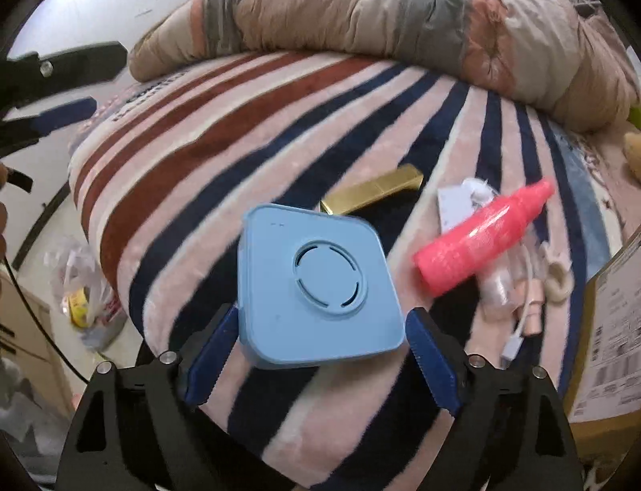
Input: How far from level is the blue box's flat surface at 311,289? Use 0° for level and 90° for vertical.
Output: 22 degrees.
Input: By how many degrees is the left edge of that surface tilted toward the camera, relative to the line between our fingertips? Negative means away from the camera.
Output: 20
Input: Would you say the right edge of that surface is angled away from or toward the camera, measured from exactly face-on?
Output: Away from the camera.
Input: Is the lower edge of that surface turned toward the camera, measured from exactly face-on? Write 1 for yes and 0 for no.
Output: 1
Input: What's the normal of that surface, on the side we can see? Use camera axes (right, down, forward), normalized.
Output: x=0.35, y=-0.51, z=-0.79
